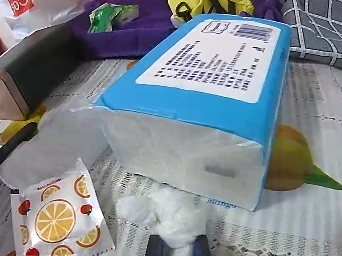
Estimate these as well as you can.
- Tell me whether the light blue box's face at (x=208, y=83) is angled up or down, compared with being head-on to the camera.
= up
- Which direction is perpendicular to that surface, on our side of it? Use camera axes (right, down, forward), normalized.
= [-0.14, -0.73, -0.67]
